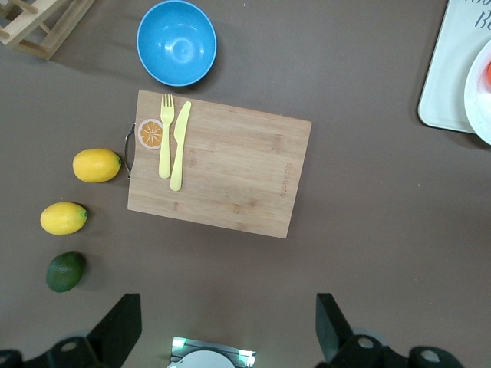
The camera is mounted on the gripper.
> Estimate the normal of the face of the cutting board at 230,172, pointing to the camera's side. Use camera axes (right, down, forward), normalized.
(-0.03, 0.20, -0.98)
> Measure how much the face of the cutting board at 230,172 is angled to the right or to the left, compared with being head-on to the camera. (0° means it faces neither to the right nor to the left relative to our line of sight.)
left by 5 degrees
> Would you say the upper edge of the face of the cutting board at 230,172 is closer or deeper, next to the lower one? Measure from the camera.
closer
